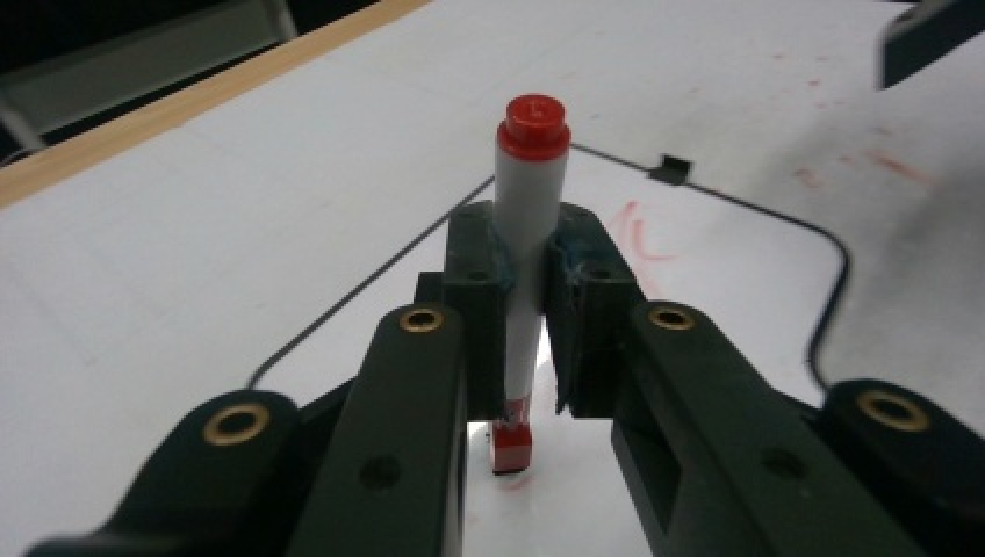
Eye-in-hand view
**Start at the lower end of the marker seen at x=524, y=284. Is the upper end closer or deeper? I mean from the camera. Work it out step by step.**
Ends: upper x=534, y=95; lower x=514, y=473
Axis, lower to upper (right, down, forward): [0.01, -0.83, -0.55]
Result: Closer

